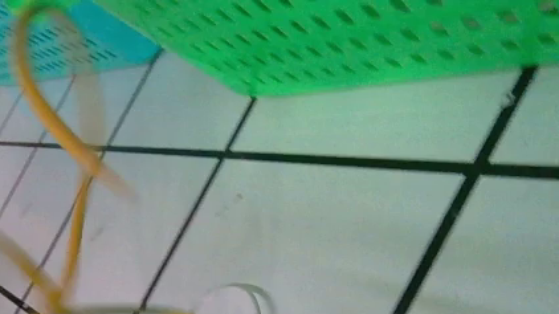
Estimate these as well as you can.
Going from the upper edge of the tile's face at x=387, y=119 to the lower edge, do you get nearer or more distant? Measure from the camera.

Nearer

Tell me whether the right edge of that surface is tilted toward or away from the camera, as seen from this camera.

Toward

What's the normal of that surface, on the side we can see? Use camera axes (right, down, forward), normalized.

[-0.54, -0.56, -0.63]

